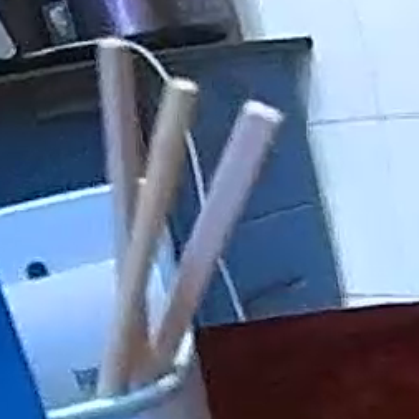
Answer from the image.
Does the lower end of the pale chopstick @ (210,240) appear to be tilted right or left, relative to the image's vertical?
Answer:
Left.
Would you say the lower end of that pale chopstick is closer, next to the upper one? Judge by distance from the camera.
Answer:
No.
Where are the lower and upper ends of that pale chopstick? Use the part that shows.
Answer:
(153,377) and (268,105)
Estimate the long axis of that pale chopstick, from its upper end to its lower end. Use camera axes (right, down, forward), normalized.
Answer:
(-0.34, 0.87, 0.35)
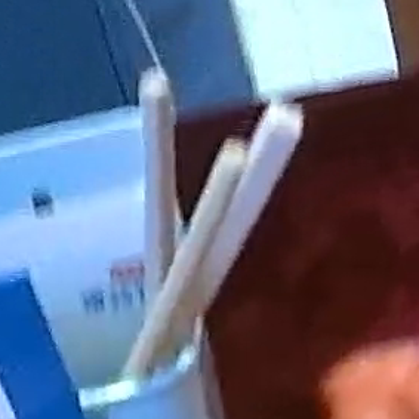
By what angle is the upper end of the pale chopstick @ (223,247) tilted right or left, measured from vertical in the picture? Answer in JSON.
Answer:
{"direction": "right", "degrees": 28}
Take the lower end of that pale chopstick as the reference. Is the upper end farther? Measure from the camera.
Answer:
No.
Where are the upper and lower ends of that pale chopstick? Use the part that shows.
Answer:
(296,106) and (147,386)
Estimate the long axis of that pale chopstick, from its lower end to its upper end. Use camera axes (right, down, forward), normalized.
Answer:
(0.38, -0.74, -0.55)
